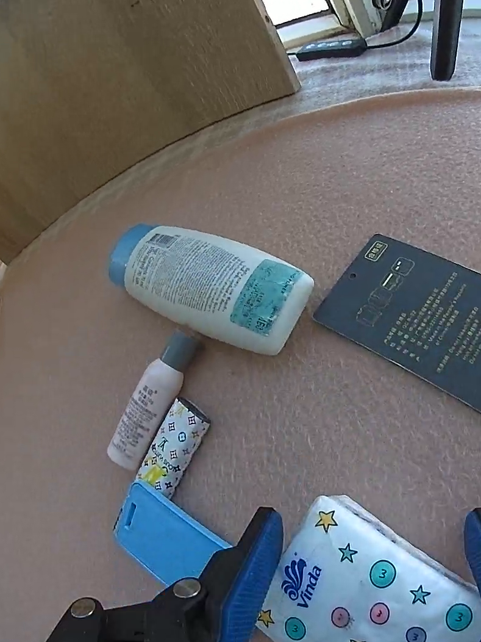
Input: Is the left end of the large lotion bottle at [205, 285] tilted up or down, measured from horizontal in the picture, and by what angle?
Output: up by 21°
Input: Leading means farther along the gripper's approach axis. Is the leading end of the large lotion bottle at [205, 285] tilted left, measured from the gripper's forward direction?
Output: yep
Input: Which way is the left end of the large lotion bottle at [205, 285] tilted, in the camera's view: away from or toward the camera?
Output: away from the camera
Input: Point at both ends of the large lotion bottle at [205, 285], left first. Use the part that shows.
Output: [112, 250] and [299, 323]
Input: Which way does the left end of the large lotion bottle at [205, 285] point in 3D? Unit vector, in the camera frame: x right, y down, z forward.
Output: (-0.73, -0.33, 0.60)
